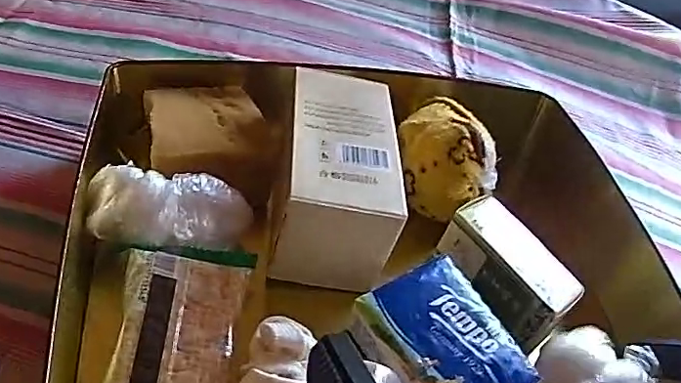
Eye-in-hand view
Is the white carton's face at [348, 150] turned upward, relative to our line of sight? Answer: Yes
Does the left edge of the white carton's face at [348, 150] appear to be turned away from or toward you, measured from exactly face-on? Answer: Toward
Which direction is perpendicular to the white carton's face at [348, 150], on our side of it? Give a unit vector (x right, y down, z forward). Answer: x=0.23, y=-0.71, z=-0.67
